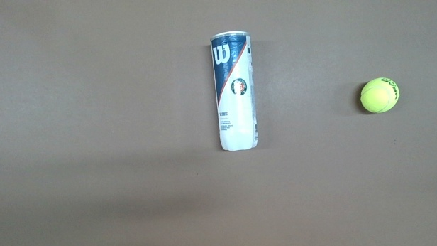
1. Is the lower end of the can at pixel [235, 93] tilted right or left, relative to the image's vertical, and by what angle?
Right by 4 degrees
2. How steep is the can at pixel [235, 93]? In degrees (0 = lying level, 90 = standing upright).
0 degrees
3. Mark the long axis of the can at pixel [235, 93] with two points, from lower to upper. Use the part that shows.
[239, 150] and [230, 31]
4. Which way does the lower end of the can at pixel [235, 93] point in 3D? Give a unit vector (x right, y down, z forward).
x=0.09, y=1.00, z=0.03
